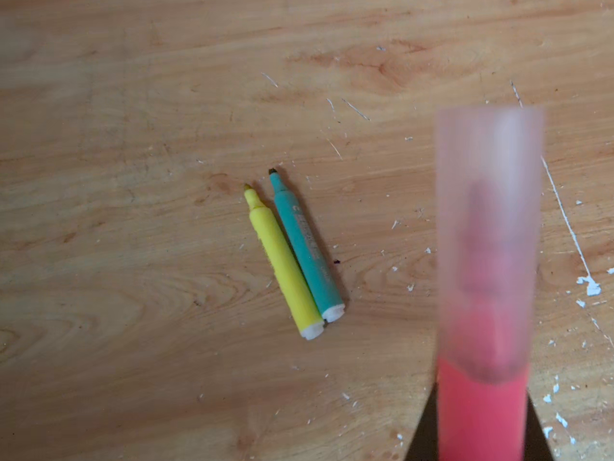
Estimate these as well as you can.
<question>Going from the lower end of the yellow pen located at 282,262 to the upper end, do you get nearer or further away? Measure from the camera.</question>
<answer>Further away</answer>
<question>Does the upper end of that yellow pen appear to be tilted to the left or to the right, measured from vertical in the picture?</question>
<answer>Left</answer>
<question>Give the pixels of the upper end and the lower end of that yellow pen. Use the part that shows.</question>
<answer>246,184 and 317,336</answer>
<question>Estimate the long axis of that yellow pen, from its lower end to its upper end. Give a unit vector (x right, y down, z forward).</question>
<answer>[-0.39, -0.79, 0.48]</answer>
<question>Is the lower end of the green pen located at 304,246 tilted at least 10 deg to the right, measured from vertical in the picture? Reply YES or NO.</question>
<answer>YES</answer>
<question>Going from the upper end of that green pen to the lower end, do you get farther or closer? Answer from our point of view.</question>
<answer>Closer</answer>
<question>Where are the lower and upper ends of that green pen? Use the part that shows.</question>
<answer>336,320 and 272,168</answer>
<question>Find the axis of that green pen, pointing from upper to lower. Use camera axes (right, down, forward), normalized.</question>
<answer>[0.34, 0.81, -0.47]</answer>
